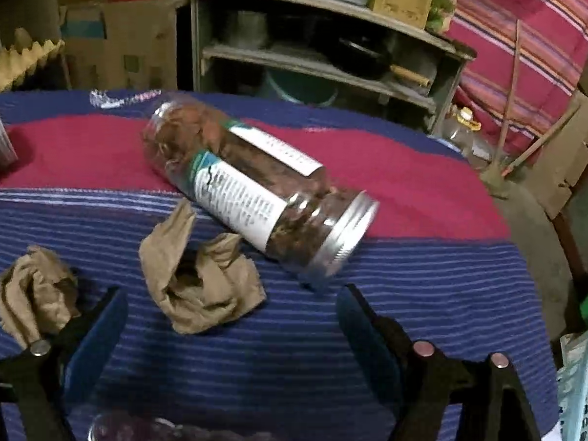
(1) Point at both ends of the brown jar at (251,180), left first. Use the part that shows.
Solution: (148,111) and (351,253)
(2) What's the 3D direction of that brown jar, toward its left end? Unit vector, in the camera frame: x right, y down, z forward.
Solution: x=-0.78, y=-0.57, z=0.25
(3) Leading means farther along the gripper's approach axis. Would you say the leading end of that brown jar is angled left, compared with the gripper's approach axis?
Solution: yes
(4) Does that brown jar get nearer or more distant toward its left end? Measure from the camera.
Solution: more distant
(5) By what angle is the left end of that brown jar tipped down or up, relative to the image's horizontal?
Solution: up by 35 deg
